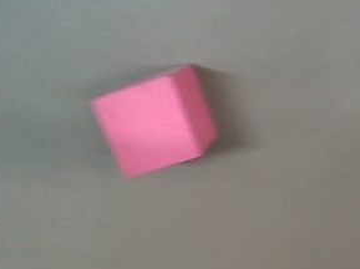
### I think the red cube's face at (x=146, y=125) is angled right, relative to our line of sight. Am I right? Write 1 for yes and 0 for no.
0

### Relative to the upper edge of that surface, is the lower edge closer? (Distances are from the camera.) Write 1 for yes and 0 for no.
0

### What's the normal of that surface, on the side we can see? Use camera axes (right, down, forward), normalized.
x=-0.27, y=0.27, z=-0.92

